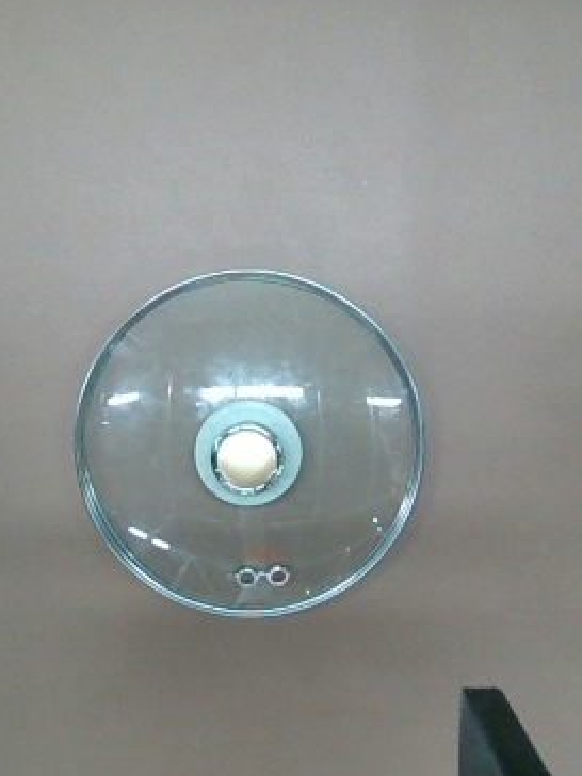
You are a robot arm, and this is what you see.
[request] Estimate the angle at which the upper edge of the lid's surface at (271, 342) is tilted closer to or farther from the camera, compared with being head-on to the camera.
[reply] 0 degrees
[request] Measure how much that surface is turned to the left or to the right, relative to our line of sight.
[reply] 0 degrees
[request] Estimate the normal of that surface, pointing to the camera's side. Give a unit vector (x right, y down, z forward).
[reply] (0.02, 0.05, -1.00)
